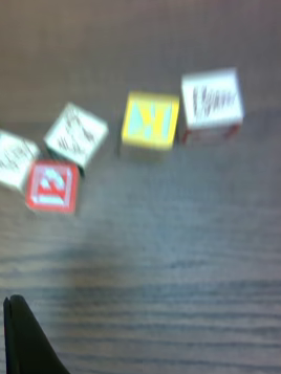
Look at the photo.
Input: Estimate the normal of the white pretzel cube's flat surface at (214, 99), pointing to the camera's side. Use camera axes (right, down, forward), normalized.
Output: (0.09, -0.21, -0.97)
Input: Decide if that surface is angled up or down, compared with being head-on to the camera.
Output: up
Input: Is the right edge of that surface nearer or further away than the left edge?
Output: further away
